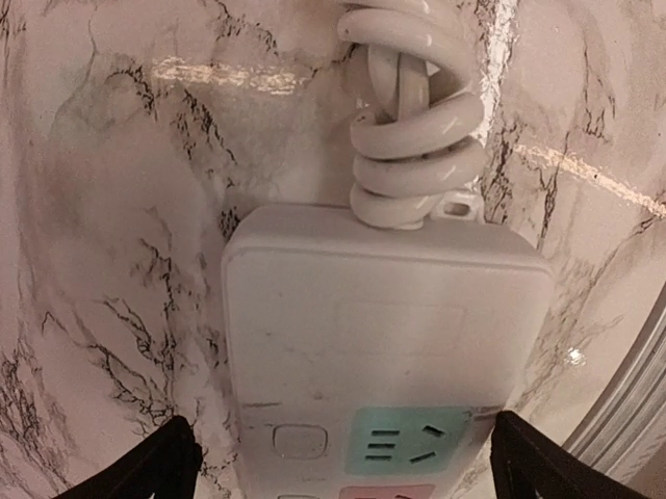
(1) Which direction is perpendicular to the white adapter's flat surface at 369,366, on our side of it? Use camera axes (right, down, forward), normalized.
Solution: [0.00, 0.37, -0.93]
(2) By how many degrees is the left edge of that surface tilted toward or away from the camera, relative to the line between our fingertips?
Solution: 1° toward
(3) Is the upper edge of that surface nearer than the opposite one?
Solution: Yep
